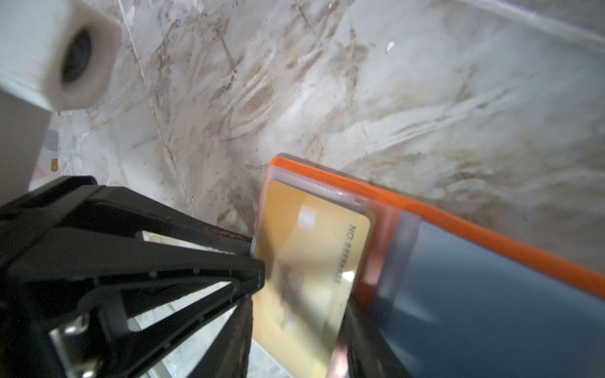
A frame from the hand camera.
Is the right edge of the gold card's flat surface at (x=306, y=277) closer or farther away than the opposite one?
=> Closer.
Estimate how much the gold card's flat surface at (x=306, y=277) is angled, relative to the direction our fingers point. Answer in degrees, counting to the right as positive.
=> -34
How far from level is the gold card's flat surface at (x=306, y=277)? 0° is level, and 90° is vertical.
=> 1 degree.
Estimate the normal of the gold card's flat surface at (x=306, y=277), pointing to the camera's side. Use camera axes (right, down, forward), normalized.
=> (-0.50, 0.03, -0.87)
